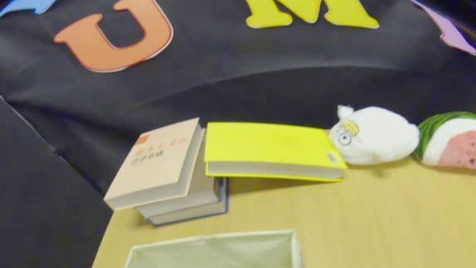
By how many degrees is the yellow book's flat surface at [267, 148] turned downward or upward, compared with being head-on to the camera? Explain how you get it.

Normal (right, down, forward): [0.08, -0.87, -0.49]
Result: 58 deg up

